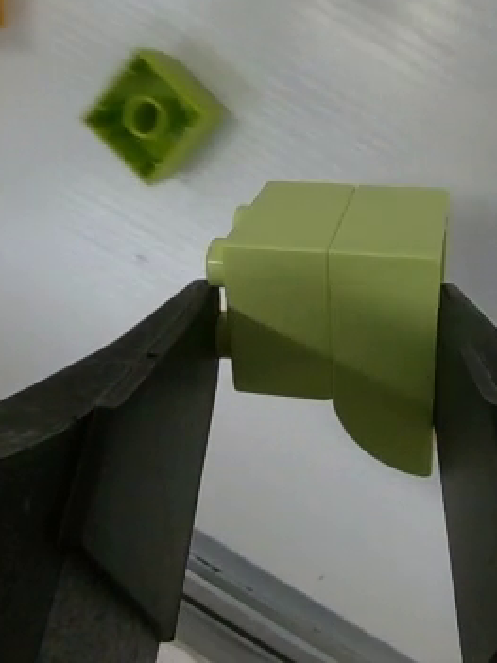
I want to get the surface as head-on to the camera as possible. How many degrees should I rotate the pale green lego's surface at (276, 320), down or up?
turn it up by 32°
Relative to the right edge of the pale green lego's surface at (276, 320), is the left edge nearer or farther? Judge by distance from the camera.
farther
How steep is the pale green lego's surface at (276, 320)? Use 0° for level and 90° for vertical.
14°
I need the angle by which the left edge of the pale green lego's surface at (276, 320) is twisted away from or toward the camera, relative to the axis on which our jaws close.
away by 6°
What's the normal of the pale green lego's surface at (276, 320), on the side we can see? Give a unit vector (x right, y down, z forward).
x=-0.24, y=0.54, z=-0.81
